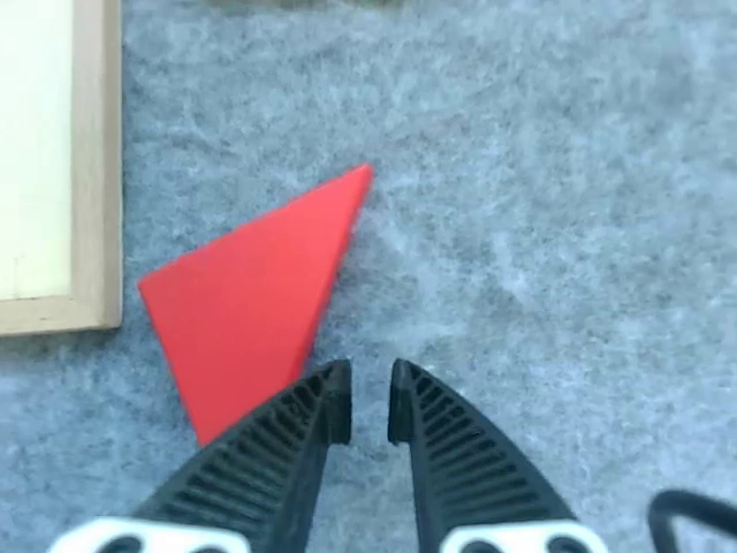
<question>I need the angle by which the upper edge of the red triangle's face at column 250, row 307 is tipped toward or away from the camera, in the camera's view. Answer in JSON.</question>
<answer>{"direction": "away", "degrees": 7}</answer>
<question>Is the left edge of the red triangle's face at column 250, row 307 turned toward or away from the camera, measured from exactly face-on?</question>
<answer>Away.</answer>
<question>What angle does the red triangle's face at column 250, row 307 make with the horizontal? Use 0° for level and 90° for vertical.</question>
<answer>2 deg.</answer>
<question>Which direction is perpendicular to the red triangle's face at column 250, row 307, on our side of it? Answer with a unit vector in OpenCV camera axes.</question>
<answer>x=-0.10, y=-0.18, z=-0.98</answer>
